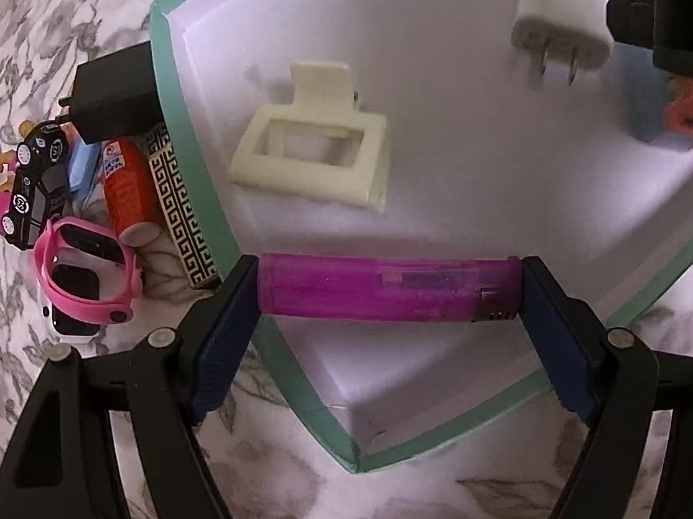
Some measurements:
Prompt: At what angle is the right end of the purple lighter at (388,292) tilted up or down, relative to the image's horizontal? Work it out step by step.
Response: Ends: right (523,290); left (254,283)
Result: 2° down

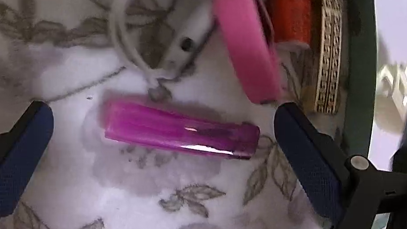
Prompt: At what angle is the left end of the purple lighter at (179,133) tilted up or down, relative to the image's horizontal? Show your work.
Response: Ends: left (103,114); right (257,147)
Result: 12° up

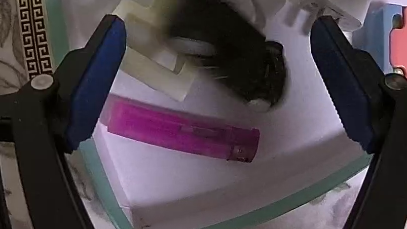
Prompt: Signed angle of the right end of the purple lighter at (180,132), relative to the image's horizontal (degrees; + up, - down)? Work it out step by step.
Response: Ends: right (257,147); left (104,110)
Result: -13

